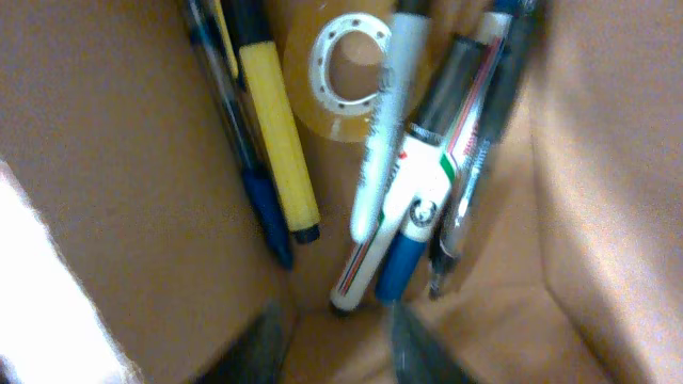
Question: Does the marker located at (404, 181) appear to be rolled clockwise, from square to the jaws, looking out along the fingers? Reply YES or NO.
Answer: YES

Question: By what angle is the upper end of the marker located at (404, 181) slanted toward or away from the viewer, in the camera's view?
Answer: toward by 22 degrees

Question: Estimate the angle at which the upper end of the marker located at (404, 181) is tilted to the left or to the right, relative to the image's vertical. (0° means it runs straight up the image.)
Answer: right by 25 degrees

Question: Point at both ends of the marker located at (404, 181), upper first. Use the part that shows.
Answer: (471, 40) and (342, 312)

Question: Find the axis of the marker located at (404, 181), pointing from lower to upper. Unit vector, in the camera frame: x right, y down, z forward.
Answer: x=0.33, y=-0.85, z=-0.41

